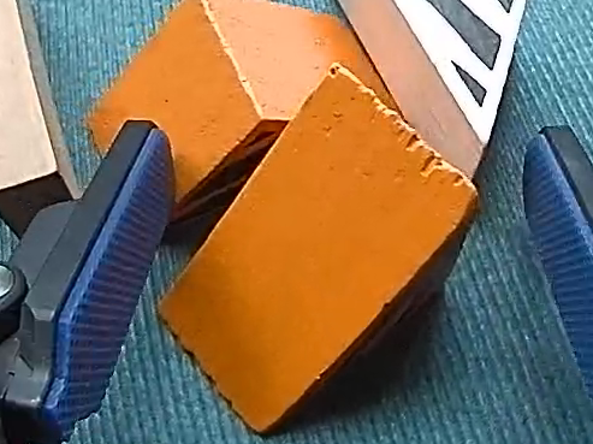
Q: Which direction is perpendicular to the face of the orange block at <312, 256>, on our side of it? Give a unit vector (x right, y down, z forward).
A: (-0.58, 0.16, -0.80)
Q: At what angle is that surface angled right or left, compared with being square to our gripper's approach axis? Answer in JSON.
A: {"direction": "left", "degrees": 35}
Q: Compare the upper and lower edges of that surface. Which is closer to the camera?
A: upper
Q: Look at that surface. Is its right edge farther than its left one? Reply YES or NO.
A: NO
